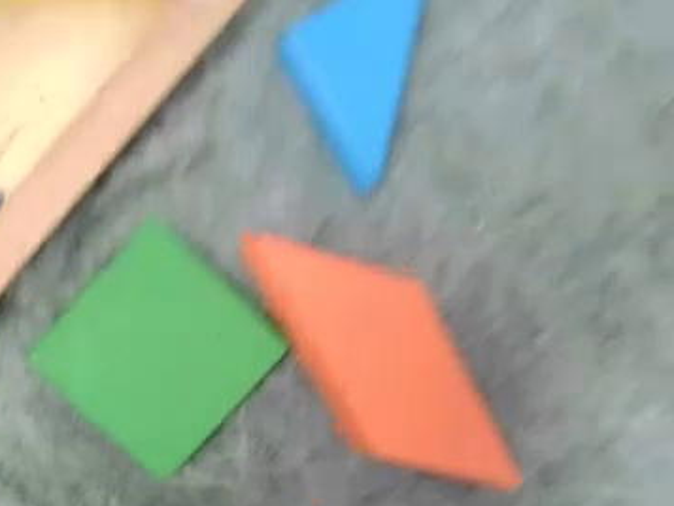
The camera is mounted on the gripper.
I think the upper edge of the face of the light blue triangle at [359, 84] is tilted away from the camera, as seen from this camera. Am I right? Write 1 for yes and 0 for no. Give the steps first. Normal (right, down, forward): [0.38, -0.16, -0.91]
Result: 1
